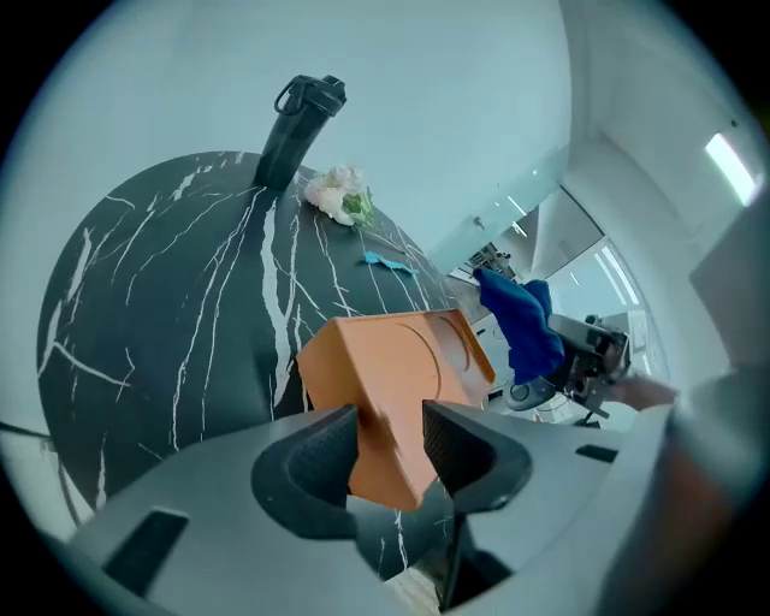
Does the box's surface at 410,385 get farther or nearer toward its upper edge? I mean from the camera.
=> Farther.
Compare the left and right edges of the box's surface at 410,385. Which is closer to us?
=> The left edge.
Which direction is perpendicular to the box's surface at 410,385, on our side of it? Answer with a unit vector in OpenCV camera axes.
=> [0.64, -0.55, -0.54]
